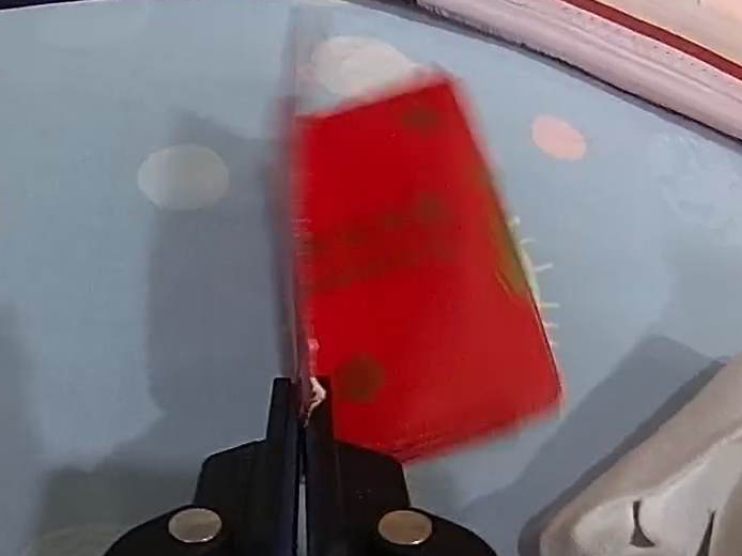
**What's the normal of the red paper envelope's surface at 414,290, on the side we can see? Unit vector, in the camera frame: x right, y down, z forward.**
x=-0.22, y=-0.42, z=-0.88

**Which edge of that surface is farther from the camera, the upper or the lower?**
the upper edge

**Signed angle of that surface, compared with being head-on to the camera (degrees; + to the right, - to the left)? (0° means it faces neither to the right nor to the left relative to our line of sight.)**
-10

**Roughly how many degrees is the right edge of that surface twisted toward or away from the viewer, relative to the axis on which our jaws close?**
19° toward the viewer

